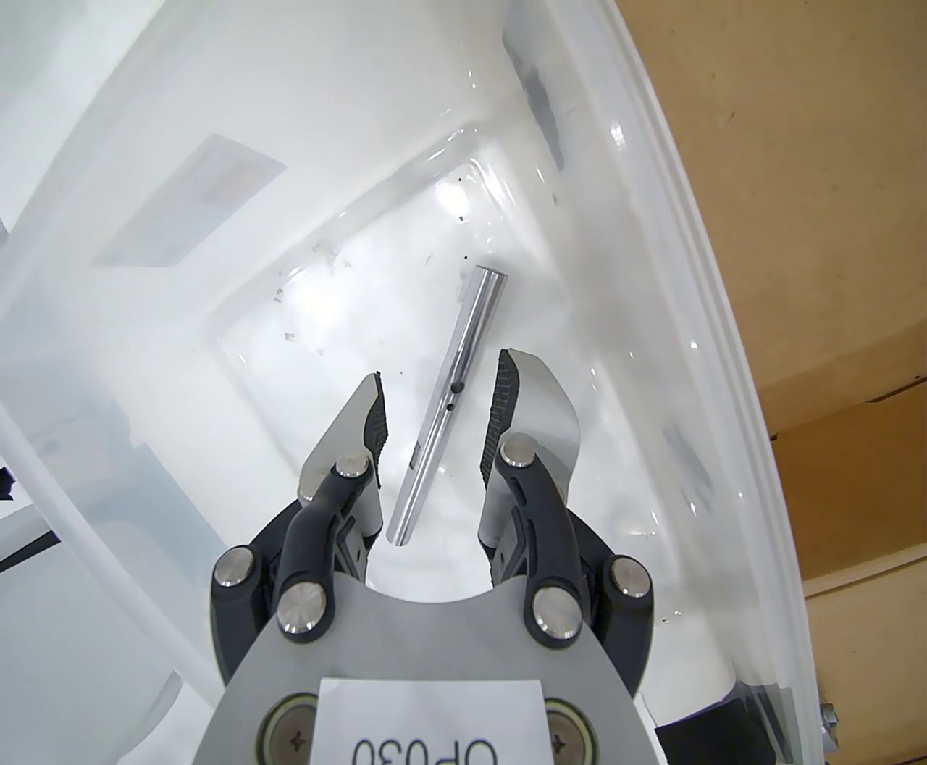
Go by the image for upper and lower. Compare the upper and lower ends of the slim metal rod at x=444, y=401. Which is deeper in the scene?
lower
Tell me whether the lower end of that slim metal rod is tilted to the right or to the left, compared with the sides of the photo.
left
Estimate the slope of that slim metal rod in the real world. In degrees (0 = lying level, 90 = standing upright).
0°
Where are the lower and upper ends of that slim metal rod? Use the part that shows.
x=394, y=545 and x=489, y=267
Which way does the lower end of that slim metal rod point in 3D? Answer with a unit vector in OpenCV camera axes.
(-0.31, 0.87, 0.39)
